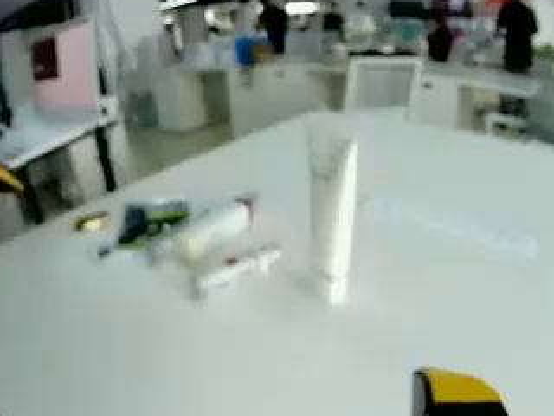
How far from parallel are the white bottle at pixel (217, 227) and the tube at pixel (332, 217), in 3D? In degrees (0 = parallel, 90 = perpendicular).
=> 89°
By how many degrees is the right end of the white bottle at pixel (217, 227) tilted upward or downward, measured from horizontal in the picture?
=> 30° upward
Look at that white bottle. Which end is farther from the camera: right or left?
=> the right end
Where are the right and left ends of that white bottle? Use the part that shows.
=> (259, 203) and (175, 251)
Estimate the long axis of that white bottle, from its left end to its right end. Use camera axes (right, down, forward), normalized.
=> [0.59, -0.37, 0.72]
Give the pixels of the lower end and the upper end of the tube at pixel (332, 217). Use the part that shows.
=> (328, 304) and (331, 130)
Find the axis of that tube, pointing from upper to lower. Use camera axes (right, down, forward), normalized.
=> [0.05, 0.91, 0.41]
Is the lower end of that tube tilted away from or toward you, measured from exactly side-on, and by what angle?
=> 27° away from me
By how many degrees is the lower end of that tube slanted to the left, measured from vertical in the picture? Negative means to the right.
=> 1
